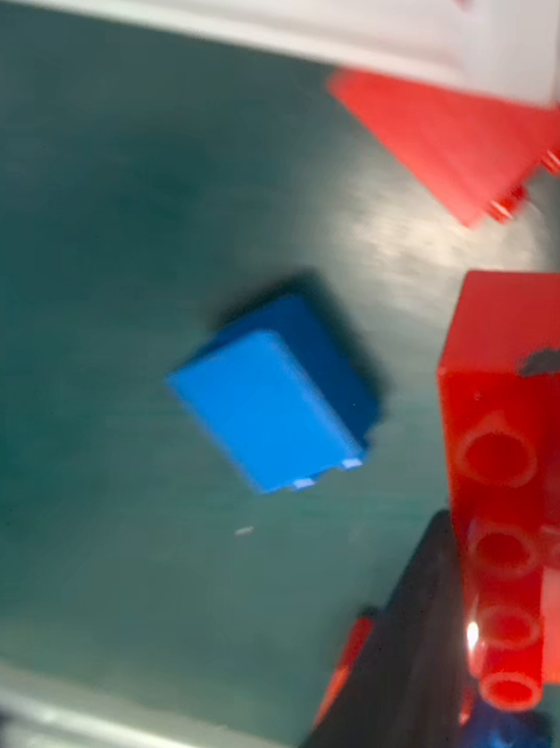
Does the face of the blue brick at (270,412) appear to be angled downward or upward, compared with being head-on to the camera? down
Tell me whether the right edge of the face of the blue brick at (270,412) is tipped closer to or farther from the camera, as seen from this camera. closer
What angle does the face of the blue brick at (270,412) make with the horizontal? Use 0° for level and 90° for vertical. 1°
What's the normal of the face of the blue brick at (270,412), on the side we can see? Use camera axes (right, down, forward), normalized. x=-0.43, y=0.53, z=-0.73
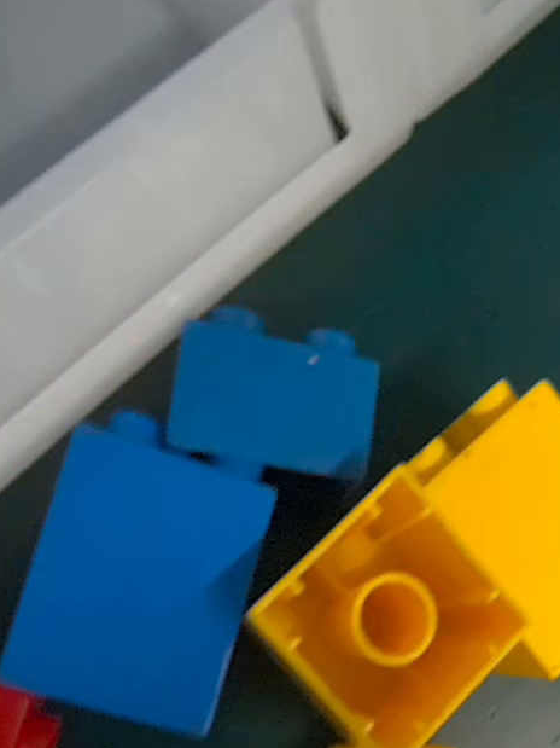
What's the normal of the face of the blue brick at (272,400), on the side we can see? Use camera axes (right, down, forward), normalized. x=0.06, y=-0.25, z=-0.97
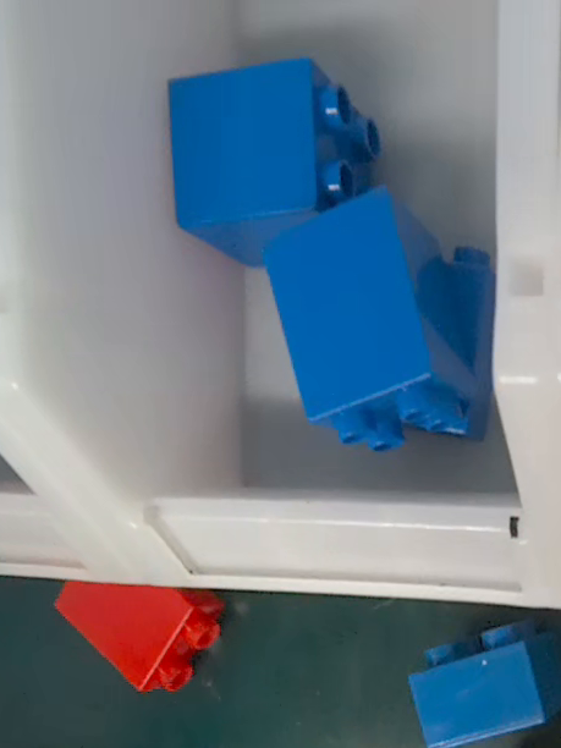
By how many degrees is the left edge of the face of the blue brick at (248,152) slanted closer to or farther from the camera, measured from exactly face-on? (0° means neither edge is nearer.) 33° farther
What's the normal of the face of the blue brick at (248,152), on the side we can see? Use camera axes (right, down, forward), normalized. x=-0.51, y=-0.19, z=-0.84
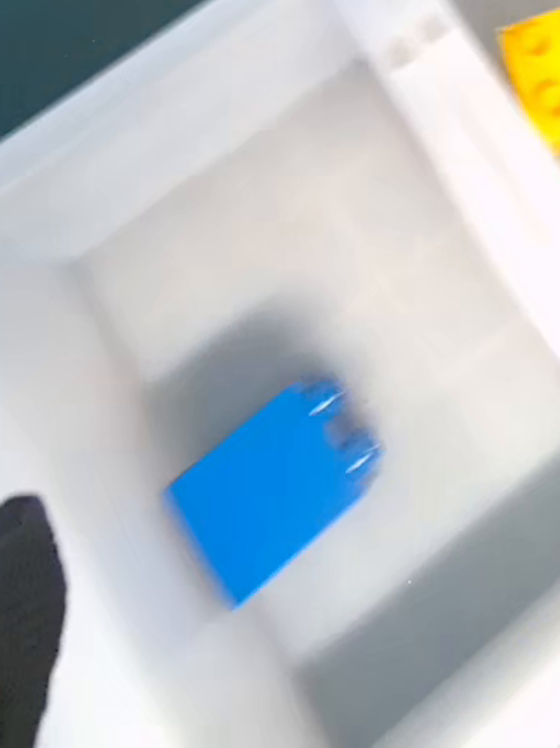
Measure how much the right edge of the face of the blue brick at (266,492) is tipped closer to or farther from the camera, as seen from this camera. 12° closer
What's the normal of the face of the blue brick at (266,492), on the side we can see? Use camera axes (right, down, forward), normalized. x=-0.20, y=0.08, z=-0.98
